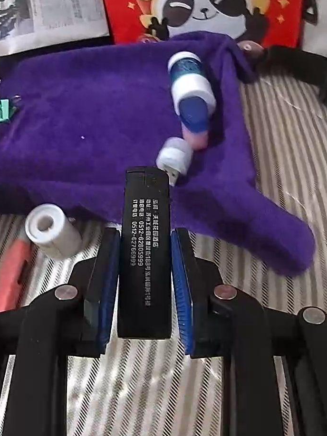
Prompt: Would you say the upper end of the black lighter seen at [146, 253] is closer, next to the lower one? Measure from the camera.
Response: No.

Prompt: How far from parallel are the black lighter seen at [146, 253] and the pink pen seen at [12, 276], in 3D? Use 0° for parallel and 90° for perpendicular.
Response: 6°.

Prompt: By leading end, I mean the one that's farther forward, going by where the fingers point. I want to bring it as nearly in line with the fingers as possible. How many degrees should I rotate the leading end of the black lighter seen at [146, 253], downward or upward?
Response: Turn it 38° down.

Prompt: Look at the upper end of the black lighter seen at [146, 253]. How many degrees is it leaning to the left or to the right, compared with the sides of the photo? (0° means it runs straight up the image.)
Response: 2° right.

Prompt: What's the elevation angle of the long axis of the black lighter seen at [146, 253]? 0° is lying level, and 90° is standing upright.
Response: 5°.

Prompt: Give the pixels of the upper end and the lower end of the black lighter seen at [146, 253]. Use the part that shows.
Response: [149, 166] and [143, 339]

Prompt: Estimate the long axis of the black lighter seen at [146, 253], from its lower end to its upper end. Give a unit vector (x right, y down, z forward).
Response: x=0.00, y=-0.89, z=0.45

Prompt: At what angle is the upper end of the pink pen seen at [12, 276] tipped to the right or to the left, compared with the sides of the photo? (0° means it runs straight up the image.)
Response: 16° right.

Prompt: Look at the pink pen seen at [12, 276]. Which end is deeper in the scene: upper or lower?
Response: Upper.

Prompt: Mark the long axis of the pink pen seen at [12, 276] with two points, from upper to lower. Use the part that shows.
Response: [24, 238] and [2, 314]

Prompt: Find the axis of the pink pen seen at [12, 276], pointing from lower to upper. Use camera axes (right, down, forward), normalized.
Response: x=0.05, y=-0.85, z=0.52

